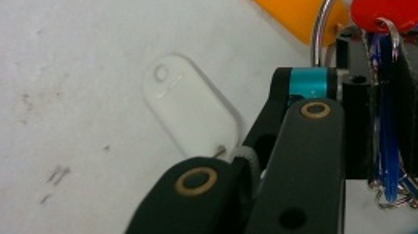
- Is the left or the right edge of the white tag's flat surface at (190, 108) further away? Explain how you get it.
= Normal (right, down, forward): x=-0.42, y=0.03, z=-0.91
Result: the left edge
